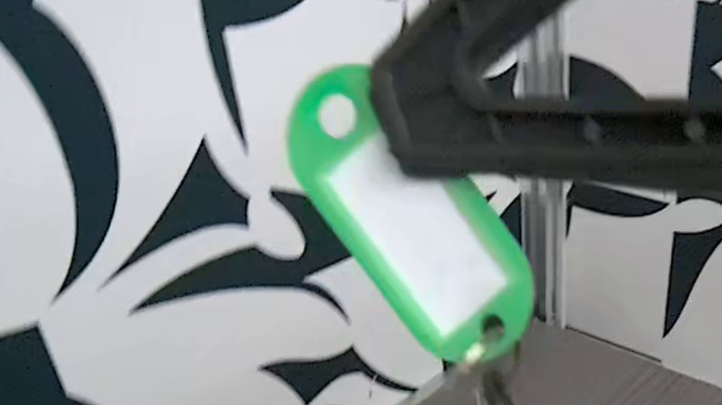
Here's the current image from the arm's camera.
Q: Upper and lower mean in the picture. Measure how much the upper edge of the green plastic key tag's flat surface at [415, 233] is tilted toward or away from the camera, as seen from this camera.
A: away by 2 degrees
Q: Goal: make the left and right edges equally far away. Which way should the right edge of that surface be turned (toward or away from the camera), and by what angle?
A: turn it away from the camera by 12 degrees
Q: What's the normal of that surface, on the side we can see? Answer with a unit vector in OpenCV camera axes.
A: (-0.26, -0.06, -0.96)
